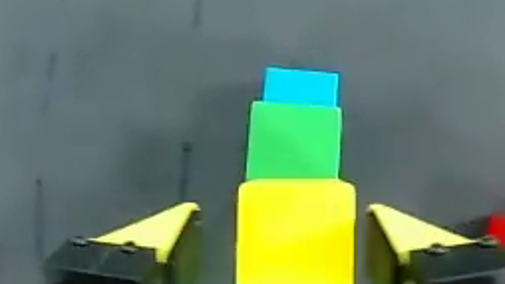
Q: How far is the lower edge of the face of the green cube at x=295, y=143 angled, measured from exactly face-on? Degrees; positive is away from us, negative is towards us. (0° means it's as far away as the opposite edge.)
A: -3
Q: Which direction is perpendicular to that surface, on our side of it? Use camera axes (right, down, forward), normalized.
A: [-0.11, -0.06, -0.99]
